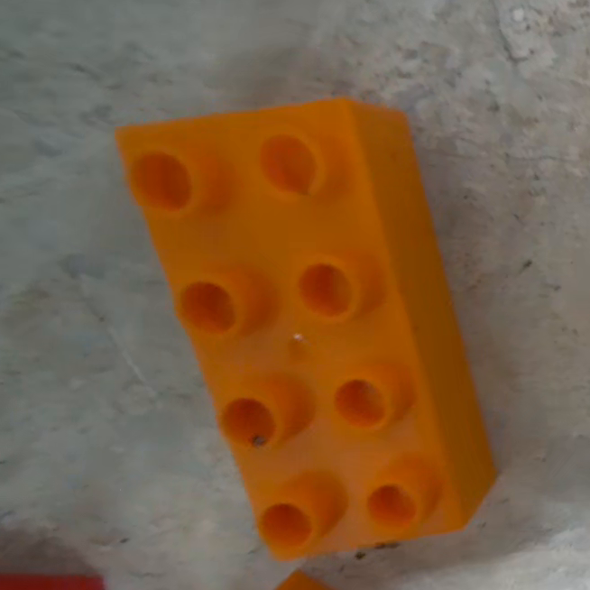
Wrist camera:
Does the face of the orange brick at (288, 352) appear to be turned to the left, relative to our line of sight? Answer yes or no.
yes

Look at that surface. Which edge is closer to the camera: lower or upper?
the upper edge

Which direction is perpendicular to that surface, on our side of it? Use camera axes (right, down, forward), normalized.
[-0.50, 0.21, -0.84]

